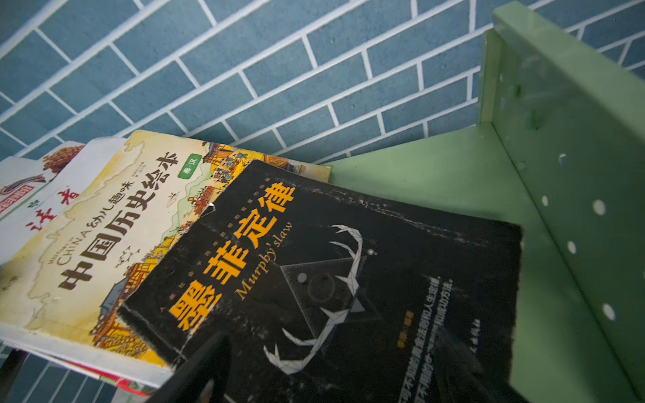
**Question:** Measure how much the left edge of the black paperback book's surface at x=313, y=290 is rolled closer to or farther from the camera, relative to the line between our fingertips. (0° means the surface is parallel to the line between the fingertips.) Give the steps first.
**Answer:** Normal (right, down, forward): (-0.20, -0.63, -0.75)
Line between the fingertips: (1.00, 0.00, -0.01)
Result: 11° farther

